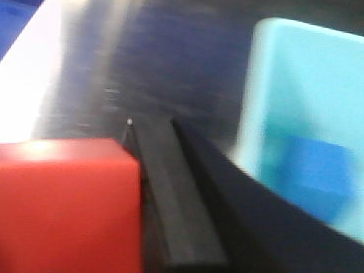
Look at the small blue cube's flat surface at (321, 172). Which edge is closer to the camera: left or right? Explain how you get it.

Normal (right, down, forward): x=0.07, y=-0.54, z=-0.84
Result: Left

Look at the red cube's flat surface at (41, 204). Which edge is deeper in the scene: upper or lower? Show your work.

Normal (right, down, forward): x=0.36, y=0.29, z=-0.88
Result: Lower

